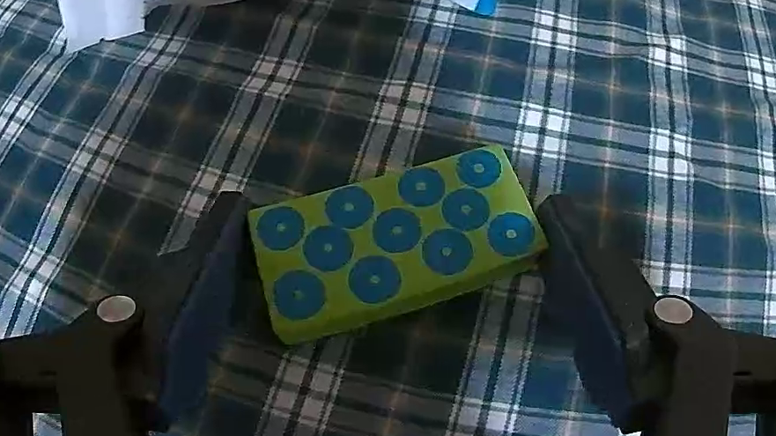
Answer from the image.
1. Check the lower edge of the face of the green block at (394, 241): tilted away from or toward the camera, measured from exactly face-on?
toward the camera
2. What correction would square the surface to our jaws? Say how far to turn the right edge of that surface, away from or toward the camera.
turn it 1 degree away from the camera
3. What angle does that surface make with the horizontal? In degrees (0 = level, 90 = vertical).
4 degrees
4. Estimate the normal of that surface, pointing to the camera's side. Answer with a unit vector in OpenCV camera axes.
x=-0.01, y=-0.31, z=-0.95
